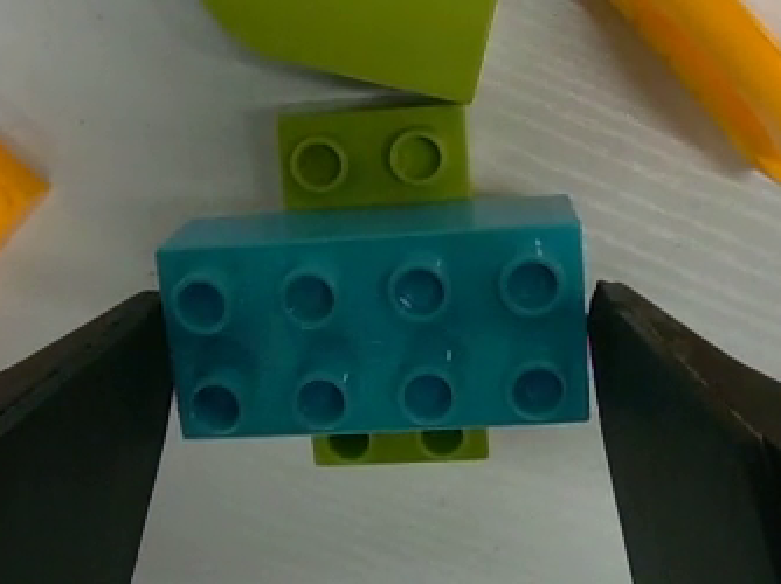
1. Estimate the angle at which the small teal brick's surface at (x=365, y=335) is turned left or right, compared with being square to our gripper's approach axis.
left by 3°
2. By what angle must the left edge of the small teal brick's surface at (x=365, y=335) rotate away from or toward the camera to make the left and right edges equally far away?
turn it toward the camera by 6°
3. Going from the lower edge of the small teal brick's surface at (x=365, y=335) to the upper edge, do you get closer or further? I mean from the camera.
closer
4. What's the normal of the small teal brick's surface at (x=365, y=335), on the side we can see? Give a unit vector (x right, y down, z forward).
[-0.07, 0.29, -0.95]
